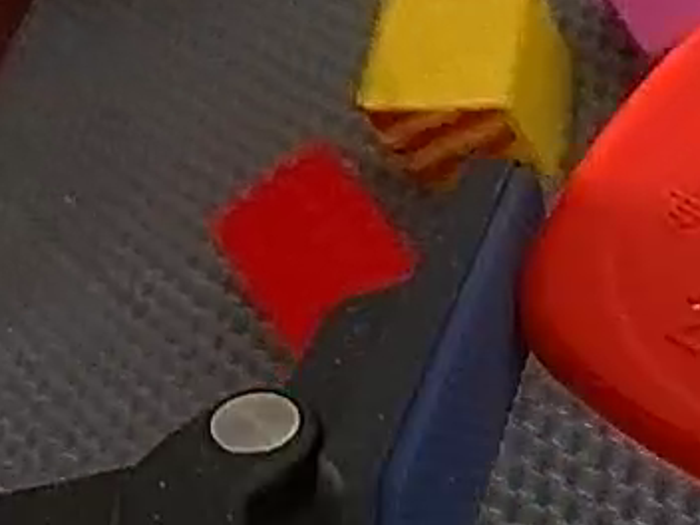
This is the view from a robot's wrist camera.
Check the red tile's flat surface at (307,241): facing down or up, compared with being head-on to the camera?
Up.
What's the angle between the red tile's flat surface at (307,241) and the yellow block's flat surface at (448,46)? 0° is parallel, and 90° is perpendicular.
2°.
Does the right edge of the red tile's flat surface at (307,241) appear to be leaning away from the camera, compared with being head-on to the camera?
Nope.
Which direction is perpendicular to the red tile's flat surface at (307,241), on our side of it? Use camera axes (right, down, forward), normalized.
[-0.41, -0.43, -0.80]
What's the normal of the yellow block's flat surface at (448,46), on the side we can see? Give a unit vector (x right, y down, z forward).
[-0.40, -0.40, -0.82]
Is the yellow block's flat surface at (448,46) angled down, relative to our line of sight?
Nope.
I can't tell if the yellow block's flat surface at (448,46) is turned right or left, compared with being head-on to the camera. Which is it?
Left.
